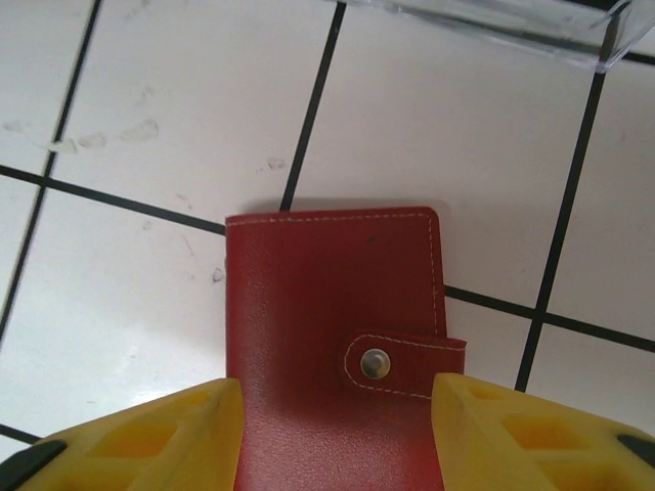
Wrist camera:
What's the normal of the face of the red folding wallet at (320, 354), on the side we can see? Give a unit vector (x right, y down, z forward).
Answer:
[-0.05, -0.10, -0.99]
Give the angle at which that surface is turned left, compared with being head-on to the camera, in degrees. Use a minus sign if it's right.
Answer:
4
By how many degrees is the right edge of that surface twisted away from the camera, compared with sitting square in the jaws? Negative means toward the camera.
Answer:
-2
